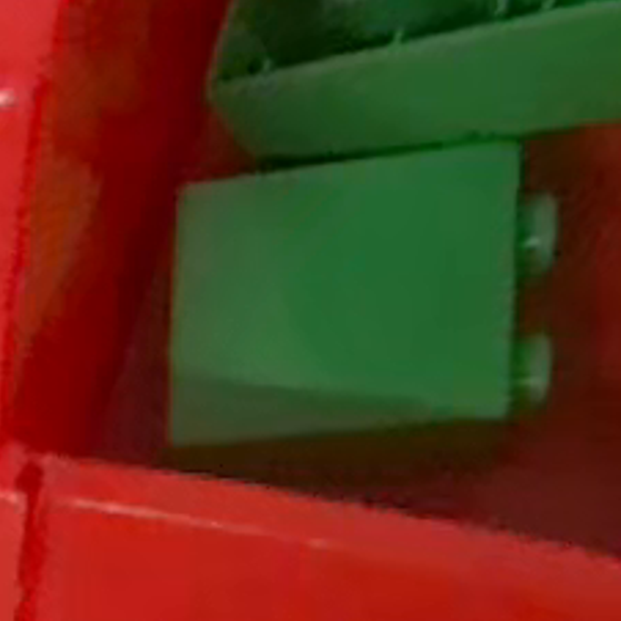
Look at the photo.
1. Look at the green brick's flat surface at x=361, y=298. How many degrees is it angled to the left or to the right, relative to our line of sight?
to the right by 4 degrees
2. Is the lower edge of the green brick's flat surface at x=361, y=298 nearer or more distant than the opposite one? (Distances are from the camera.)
nearer
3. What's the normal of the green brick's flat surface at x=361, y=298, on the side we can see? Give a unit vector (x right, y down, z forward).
(0.04, -0.38, -0.92)
